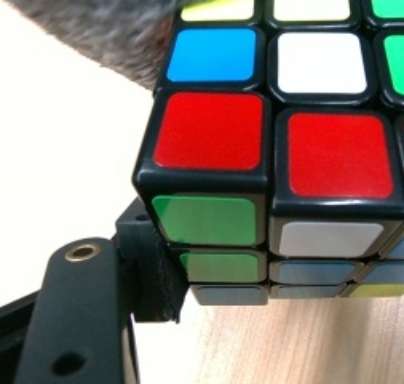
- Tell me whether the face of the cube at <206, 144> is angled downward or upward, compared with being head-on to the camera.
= Up.
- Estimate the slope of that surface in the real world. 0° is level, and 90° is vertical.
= 12 degrees.
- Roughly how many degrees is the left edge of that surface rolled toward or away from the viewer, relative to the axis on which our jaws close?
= 2 degrees toward.
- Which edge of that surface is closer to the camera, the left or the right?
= Right.
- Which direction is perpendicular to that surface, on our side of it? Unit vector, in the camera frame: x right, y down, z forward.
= x=-0.15, y=-0.49, z=-0.86
